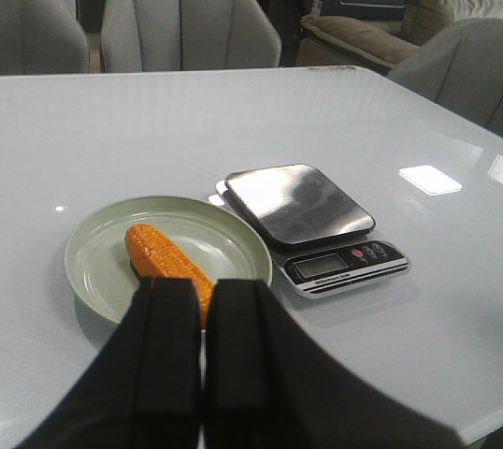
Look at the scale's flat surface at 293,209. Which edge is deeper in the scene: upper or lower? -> upper
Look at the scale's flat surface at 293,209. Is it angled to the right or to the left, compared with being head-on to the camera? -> right
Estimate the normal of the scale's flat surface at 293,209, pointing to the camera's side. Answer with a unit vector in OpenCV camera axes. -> (0.19, -0.78, -0.59)
